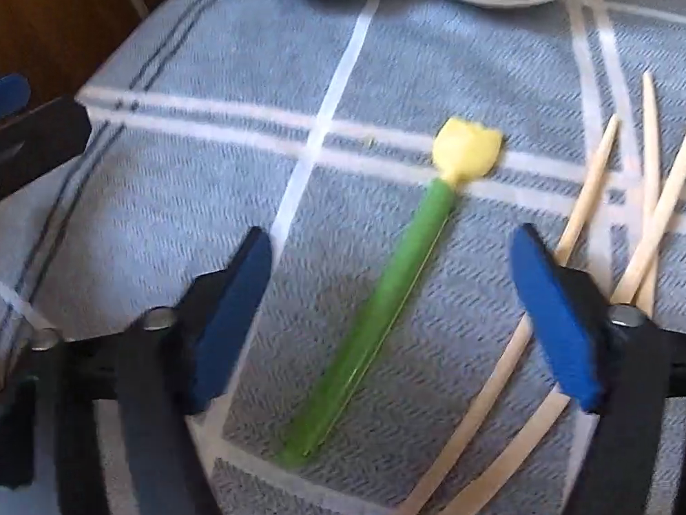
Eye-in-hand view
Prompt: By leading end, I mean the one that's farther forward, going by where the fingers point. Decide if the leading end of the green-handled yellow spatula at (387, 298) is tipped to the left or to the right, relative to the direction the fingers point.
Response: right

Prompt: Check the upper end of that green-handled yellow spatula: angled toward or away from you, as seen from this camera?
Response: away

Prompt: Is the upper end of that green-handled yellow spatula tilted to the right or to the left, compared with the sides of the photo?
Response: right

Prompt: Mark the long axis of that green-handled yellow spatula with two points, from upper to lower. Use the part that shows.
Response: (478, 121) and (286, 466)

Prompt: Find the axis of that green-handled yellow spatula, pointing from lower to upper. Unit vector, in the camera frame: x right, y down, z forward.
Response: (0.50, -0.83, 0.23)

